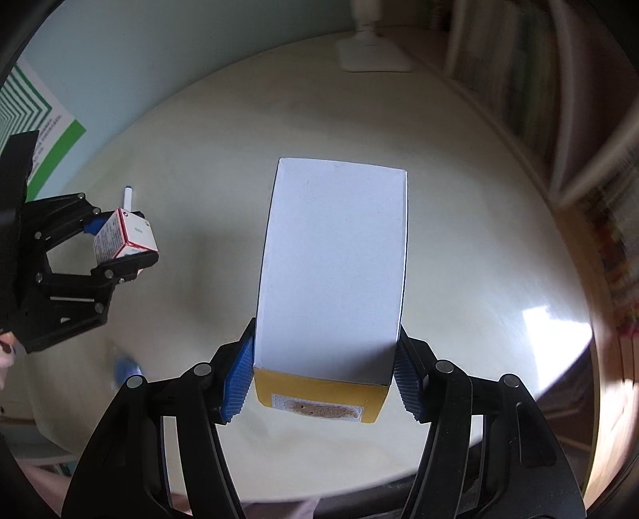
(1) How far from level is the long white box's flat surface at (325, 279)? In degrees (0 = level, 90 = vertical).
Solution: 12°.
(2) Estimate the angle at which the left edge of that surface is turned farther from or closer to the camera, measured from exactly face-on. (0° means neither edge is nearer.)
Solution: 2° farther from the camera.
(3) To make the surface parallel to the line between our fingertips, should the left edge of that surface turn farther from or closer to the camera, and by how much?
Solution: Turn it 3° closer to the camera.
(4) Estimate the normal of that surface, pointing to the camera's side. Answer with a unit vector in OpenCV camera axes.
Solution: x=-0.07, y=-0.08, z=-0.99
